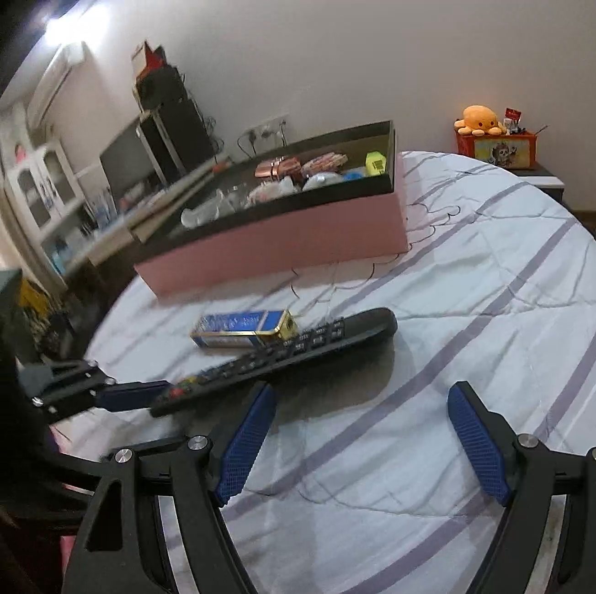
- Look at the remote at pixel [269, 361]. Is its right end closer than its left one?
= yes
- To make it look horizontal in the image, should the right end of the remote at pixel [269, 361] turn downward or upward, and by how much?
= turn it down by 20 deg
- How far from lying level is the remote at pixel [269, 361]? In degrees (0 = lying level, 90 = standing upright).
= 0 deg
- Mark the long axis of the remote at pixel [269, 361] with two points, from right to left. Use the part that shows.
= [393, 313] and [147, 405]
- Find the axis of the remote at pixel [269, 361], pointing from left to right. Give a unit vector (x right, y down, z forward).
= (0.91, -0.36, -0.17)
